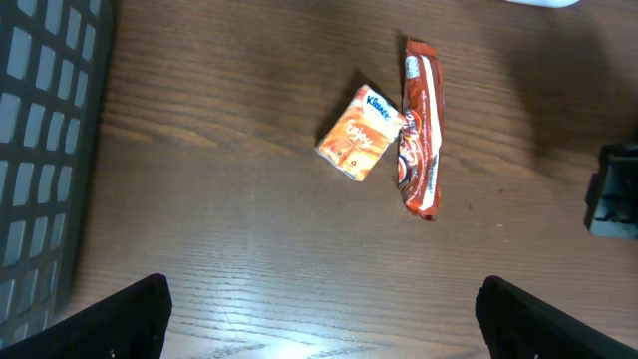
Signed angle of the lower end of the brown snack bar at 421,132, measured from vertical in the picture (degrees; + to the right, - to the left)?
-3
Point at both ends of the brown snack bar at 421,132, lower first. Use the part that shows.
417,219 and 425,38
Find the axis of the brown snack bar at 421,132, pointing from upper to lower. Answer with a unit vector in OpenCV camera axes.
[-0.04, 1.00, 0.04]
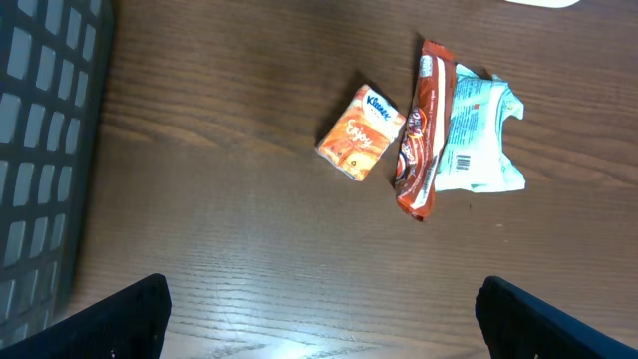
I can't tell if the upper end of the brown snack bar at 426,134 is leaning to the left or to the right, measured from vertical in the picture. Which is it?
to the right
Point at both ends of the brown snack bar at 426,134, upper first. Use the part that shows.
443,42 and 409,218
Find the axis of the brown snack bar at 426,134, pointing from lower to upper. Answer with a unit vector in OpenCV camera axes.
[0.18, -0.98, -0.05]
